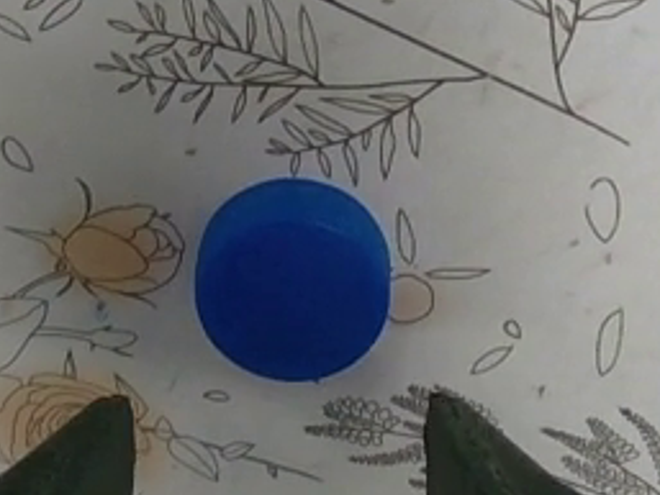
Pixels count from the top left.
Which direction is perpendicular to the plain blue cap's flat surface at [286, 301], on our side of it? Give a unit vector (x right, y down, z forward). (0.01, 0.43, -0.90)
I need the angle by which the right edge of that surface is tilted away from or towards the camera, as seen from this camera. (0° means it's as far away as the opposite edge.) 2° towards
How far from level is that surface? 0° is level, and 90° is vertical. 3°
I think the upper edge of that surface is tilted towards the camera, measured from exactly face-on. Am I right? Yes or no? yes
